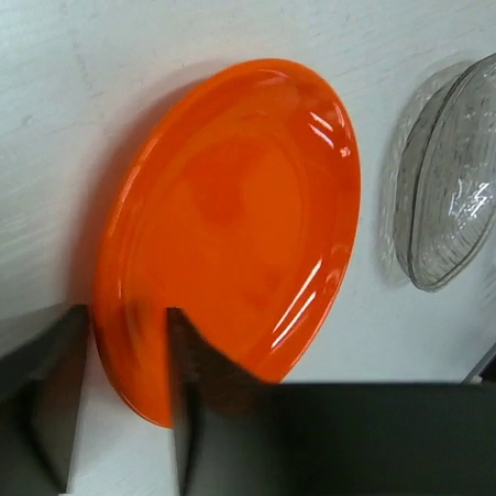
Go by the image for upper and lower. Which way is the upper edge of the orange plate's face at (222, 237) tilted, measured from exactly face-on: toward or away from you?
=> Toward
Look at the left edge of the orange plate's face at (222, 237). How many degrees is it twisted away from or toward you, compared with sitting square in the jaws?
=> 37 degrees toward
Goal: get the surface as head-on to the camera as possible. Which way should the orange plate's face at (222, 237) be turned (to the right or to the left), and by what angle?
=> Turn it 48 degrees left
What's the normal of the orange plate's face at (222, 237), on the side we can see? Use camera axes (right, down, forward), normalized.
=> [0.76, 0.26, -0.60]
